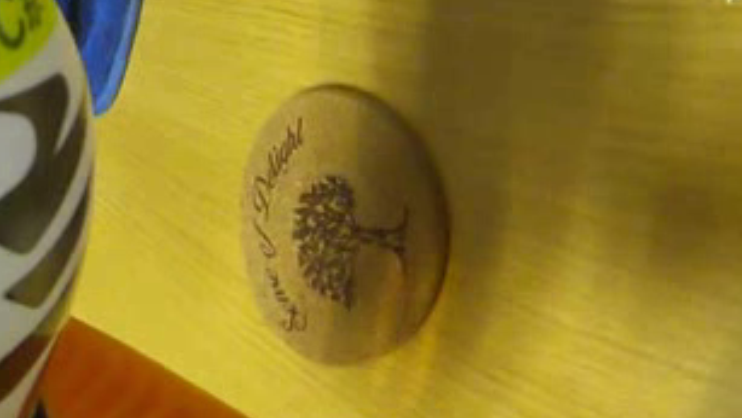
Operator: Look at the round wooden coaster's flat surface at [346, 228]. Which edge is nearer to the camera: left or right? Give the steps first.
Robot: Normal (right, down, forward): (-0.73, 0.20, -0.65)
Result: right
